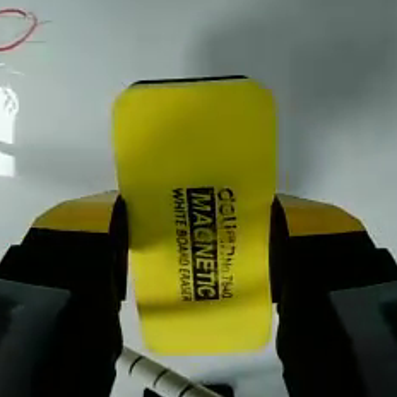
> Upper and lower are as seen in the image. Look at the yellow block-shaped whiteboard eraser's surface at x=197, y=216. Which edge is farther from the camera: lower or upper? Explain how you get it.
Normal (right, down, forward): x=0.00, y=0.36, z=-0.93
Result: Lower.
